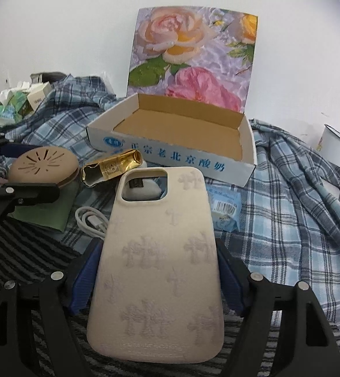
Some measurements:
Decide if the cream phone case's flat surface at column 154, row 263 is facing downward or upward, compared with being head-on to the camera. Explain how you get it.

Normal (right, down, forward): (-0.04, -0.71, -0.70)
Result: upward

